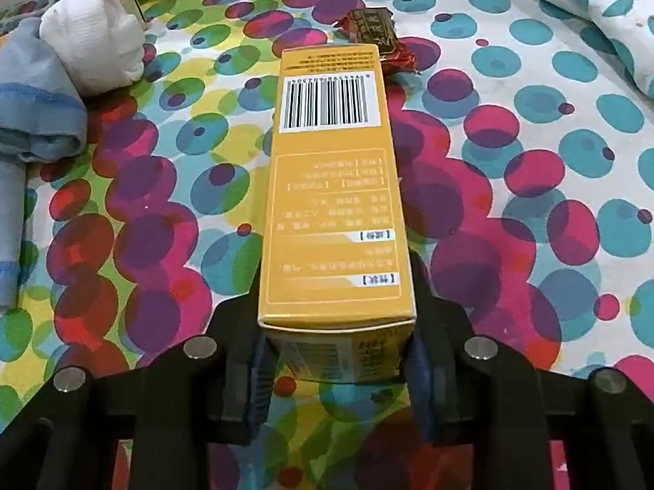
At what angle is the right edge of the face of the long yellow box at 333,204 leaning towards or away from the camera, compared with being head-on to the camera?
6° towards
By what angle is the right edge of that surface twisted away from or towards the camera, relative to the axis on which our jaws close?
5° towards
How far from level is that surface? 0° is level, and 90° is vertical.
4°
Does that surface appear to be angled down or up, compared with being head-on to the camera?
up
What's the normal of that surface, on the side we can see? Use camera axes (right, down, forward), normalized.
(-0.10, -0.43, -0.90)
